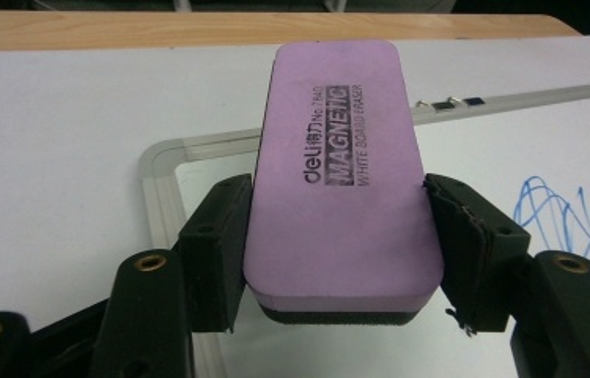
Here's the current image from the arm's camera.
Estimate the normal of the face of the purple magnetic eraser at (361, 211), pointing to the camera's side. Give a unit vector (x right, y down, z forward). x=-0.01, y=-0.54, z=-0.84
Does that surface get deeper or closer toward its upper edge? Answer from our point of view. Deeper
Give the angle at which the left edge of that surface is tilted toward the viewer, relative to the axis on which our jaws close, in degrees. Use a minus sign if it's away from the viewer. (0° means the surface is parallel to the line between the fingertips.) 0
